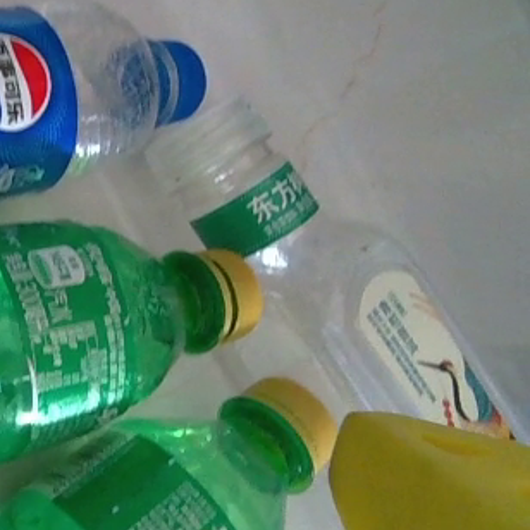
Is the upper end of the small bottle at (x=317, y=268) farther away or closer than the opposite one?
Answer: Closer
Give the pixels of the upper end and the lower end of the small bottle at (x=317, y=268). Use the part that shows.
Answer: (x=182, y=121) and (x=484, y=450)
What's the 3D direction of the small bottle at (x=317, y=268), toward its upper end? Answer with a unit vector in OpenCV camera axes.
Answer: (-0.64, -0.76, -0.11)
